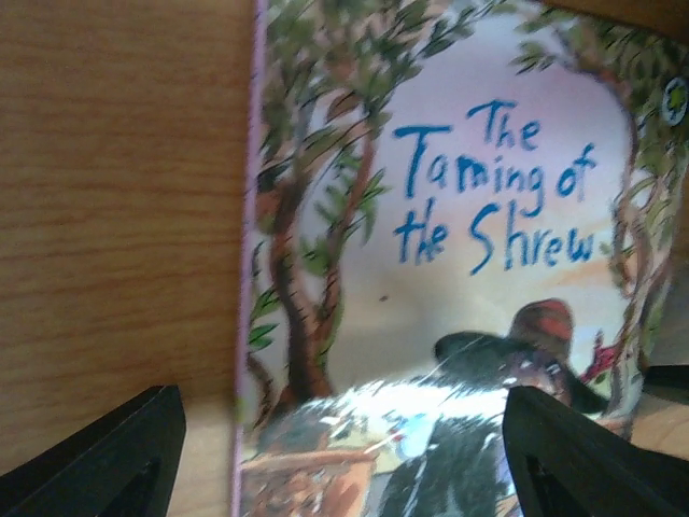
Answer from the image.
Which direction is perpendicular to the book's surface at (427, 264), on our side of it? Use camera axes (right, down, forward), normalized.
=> [0.24, 0.15, -0.96]
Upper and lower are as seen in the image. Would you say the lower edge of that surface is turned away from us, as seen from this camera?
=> yes
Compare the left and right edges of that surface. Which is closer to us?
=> left
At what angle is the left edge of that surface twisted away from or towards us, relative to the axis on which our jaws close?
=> 14 degrees towards
